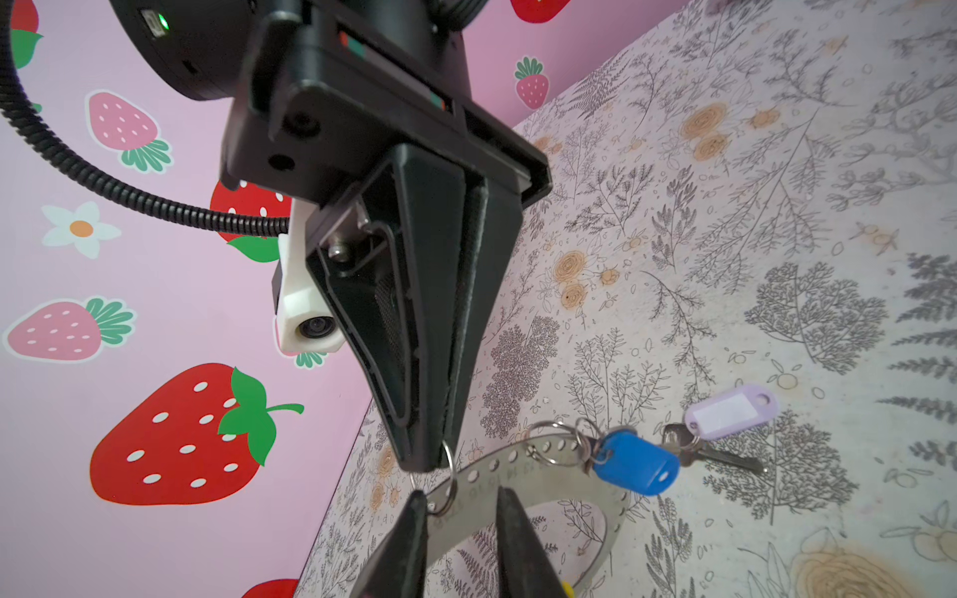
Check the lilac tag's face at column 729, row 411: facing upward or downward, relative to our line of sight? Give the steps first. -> Normal (right, down, forward): x=-0.60, y=-0.46, z=-0.66
Result: Up
